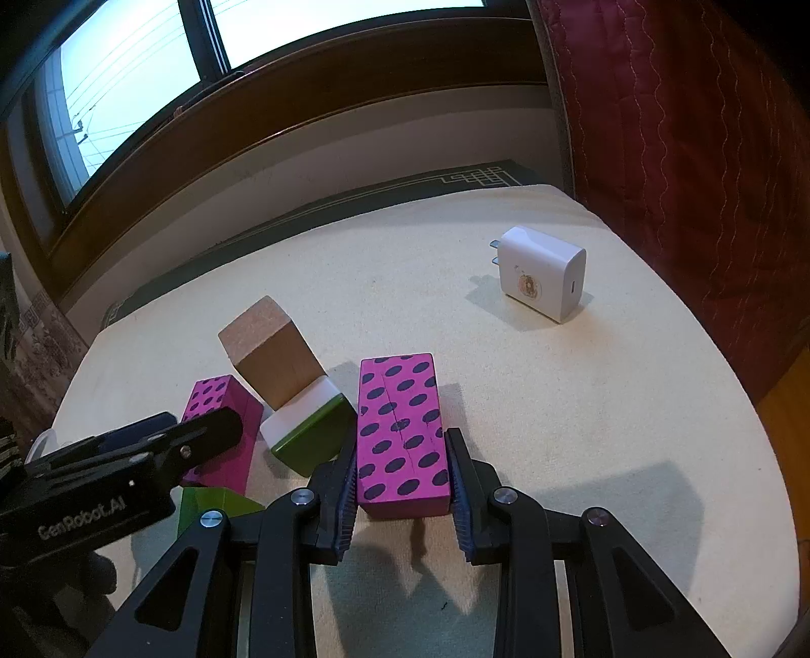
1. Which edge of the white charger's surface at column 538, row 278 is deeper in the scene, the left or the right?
the left edge
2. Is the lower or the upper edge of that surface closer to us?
the upper edge
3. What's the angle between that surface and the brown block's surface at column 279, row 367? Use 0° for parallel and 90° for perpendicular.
89°
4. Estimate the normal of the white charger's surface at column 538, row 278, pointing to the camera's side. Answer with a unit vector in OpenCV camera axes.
[-0.73, 0.58, -0.36]
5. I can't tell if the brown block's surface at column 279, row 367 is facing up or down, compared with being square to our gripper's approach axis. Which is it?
down
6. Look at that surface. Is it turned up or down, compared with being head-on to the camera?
down
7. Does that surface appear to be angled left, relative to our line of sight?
no
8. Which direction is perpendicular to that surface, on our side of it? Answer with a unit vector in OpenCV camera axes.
[0.62, 0.40, -0.67]
